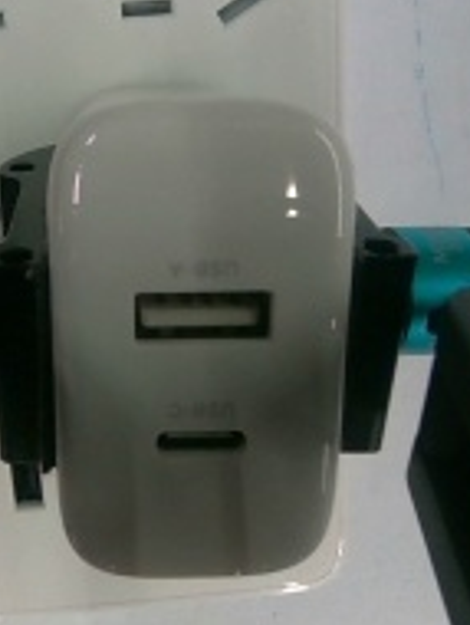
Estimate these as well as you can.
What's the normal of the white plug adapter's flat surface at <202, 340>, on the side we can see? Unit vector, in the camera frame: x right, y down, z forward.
x=0.15, y=0.35, z=-0.93

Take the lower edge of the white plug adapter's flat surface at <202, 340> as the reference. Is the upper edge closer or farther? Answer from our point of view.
Closer.

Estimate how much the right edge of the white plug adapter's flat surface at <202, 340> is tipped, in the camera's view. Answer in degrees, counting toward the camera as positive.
-7

